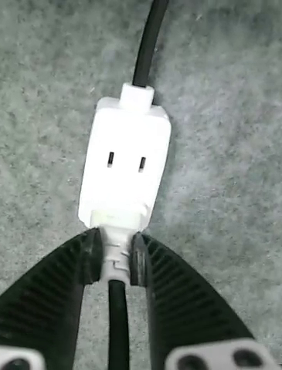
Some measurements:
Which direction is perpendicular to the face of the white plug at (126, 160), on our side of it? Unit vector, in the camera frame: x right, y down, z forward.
(0.00, 0.39, -0.92)

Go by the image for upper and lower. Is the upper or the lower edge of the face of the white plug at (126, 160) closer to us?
the upper edge

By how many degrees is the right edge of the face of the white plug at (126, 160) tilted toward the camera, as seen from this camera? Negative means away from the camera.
2

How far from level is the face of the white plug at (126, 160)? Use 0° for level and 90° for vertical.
3 degrees

